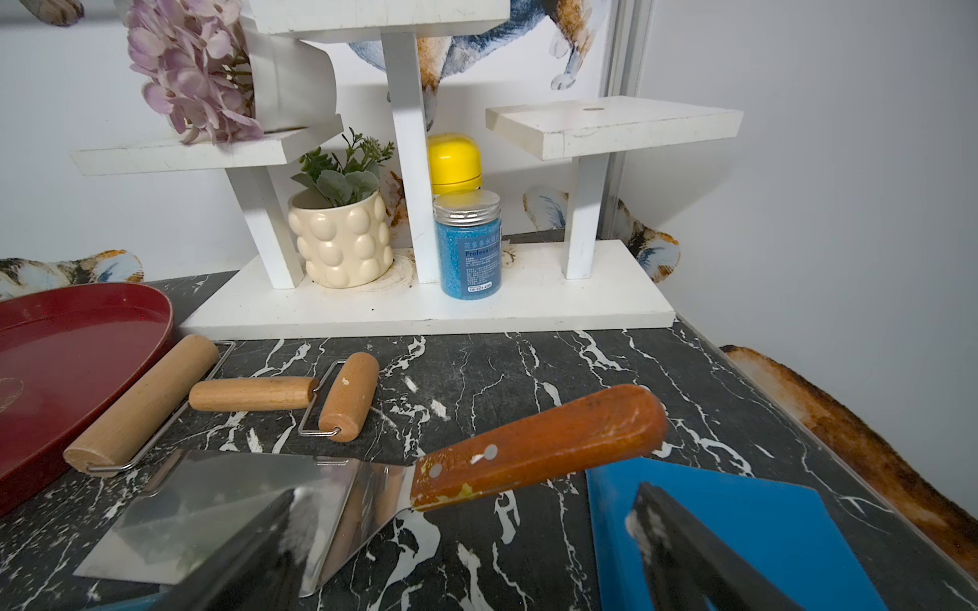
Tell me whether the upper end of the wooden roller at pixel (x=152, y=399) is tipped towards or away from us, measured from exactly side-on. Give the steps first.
Ends: upper (x=208, y=339); lower (x=82, y=472)
Axis, lower to upper (right, down, forward): (-0.06, -0.53, 0.84)
Result: away from us
